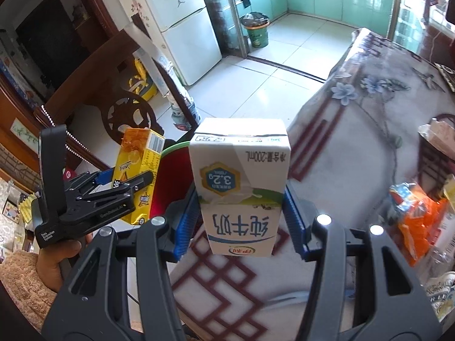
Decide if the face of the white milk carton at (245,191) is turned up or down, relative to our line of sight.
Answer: down
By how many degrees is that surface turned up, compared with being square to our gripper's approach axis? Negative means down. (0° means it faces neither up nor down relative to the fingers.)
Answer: -7
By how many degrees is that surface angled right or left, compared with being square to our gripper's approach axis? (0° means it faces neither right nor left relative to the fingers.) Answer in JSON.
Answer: {"direction": "left", "degrees": 5}
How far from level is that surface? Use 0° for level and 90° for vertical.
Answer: 54°
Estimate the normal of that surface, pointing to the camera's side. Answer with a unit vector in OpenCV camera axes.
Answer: x=-0.14, y=0.53, z=-0.84
